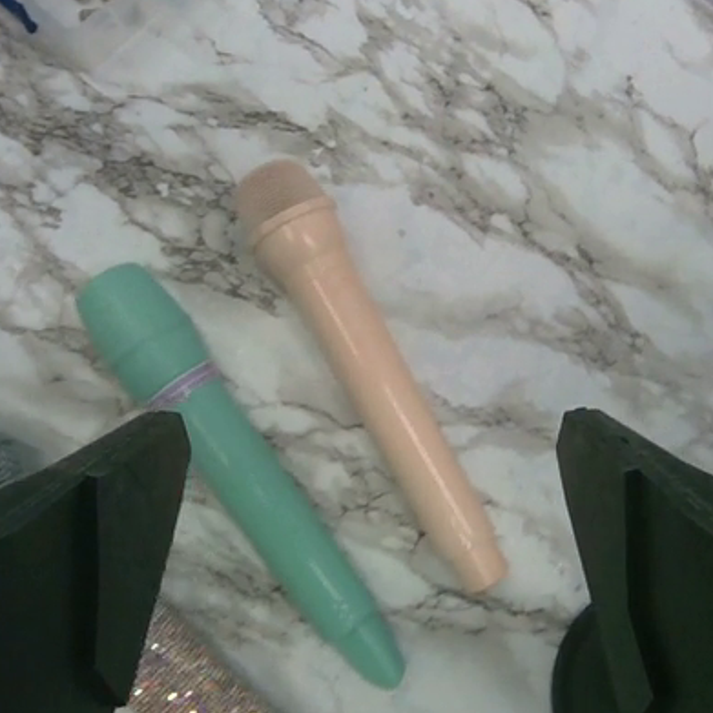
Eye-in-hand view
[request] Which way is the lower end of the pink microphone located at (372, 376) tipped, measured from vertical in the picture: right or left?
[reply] right
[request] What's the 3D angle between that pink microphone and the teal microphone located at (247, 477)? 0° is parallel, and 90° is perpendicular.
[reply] 5°
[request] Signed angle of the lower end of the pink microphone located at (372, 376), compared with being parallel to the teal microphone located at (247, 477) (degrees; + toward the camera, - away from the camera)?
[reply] -2
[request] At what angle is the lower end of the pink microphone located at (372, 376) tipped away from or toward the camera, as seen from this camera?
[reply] away by 5°
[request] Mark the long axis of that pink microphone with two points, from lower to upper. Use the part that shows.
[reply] (491, 586) and (256, 169)
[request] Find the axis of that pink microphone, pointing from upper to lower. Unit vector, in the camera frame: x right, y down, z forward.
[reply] x=0.49, y=0.87, z=0.04
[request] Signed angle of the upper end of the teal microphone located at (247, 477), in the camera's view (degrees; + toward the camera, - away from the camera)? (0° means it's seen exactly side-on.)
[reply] 4
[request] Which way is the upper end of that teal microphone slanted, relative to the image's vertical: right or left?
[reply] left
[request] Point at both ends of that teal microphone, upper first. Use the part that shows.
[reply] (106, 271) and (393, 687)
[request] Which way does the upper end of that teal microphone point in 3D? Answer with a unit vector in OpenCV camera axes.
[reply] x=-0.56, y=-0.83, z=0.00
